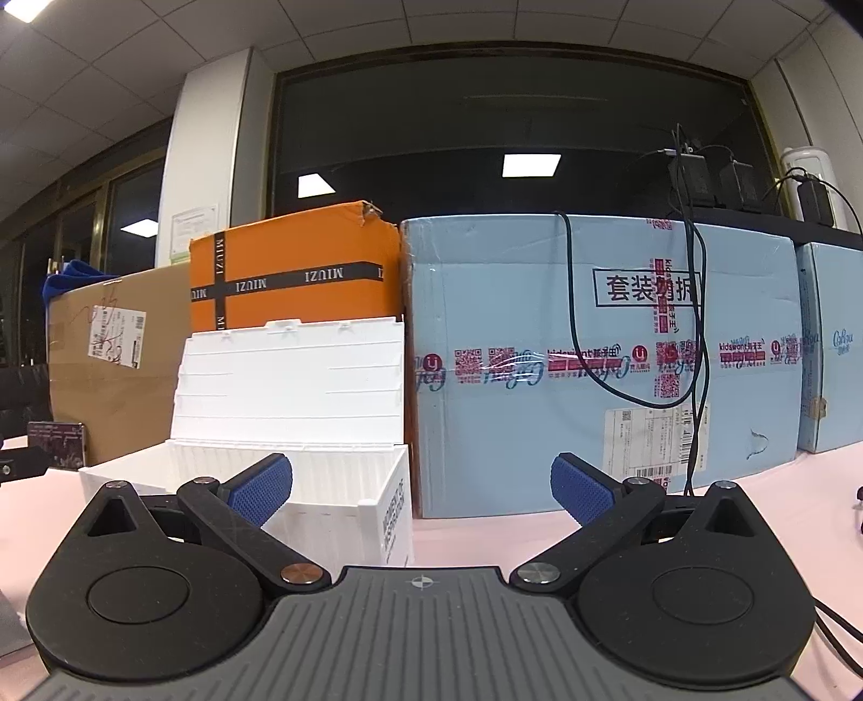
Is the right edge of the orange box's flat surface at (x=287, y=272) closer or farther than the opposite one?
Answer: closer
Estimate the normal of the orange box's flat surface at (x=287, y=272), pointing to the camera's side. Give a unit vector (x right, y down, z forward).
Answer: [-0.20, 0.07, -0.98]
